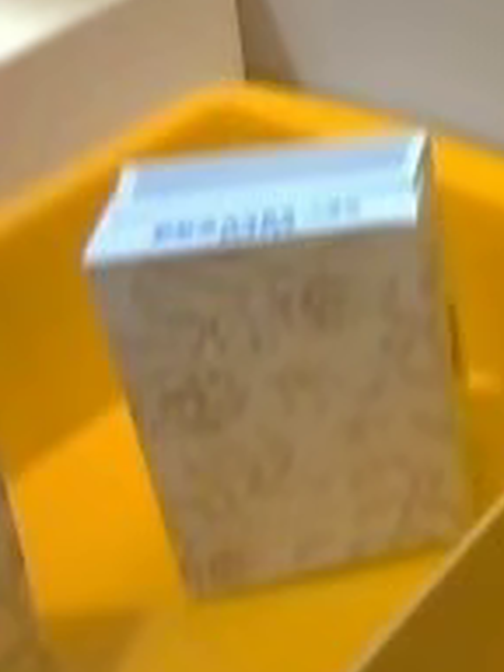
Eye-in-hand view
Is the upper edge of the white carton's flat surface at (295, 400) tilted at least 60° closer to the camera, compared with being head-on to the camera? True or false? False
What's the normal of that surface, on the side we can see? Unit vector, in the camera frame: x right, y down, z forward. x=-0.08, y=0.64, z=-0.76
